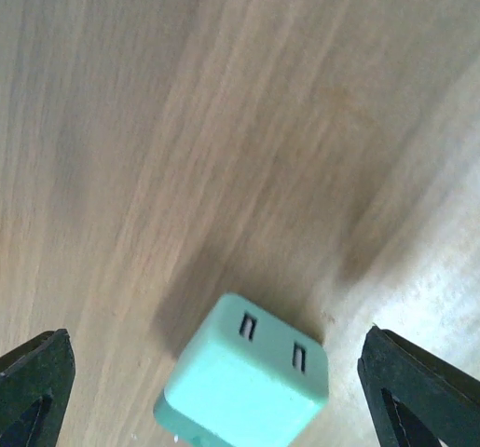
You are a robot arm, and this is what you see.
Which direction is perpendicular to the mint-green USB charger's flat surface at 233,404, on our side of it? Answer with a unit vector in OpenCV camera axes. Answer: [-0.17, 0.34, -0.93]
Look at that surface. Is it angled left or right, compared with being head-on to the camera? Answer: Left.
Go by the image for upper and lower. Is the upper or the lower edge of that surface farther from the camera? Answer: Lower.
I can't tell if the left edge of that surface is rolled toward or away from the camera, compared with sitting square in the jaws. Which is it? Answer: Away.
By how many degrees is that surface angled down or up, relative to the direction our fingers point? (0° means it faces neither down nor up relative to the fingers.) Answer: Up by 6 degrees.
